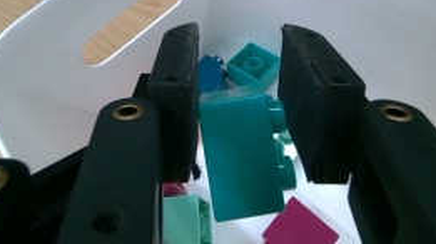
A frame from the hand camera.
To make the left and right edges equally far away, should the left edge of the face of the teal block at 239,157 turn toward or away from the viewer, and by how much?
turn it away from the viewer by 3 degrees

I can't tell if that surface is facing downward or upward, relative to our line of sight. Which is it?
downward

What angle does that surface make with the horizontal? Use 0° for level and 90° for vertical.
38 degrees

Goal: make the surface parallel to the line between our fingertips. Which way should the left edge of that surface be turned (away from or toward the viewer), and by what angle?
turn it toward the viewer by 2 degrees

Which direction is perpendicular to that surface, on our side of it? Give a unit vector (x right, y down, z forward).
[0.00, 0.19, -0.98]

